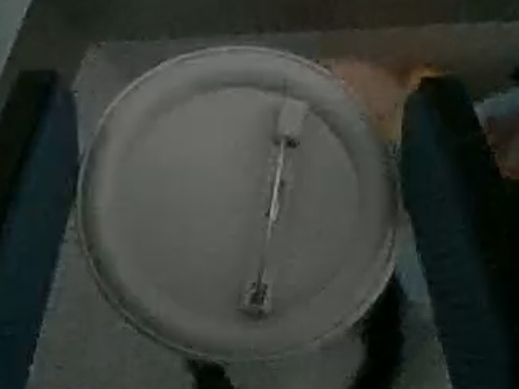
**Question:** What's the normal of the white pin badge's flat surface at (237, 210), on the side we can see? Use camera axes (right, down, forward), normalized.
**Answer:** (0.01, -0.25, -0.97)

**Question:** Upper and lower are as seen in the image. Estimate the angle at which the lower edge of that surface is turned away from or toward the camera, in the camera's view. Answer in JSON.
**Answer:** {"direction": "toward", "degrees": 13}

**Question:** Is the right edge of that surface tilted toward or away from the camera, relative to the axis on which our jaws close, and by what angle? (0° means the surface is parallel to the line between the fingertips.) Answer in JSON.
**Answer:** {"direction": "toward", "degrees": 1}

